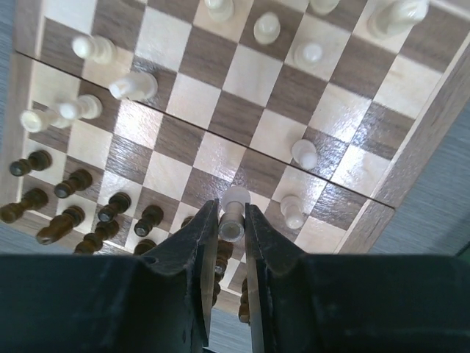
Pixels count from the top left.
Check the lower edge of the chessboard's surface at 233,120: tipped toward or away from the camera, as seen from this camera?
away
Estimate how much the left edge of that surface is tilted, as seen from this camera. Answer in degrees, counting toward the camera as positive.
-6
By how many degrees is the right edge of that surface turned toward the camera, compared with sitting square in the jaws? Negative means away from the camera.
5
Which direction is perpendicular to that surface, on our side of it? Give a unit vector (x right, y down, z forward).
x=-0.10, y=0.33, z=-0.94
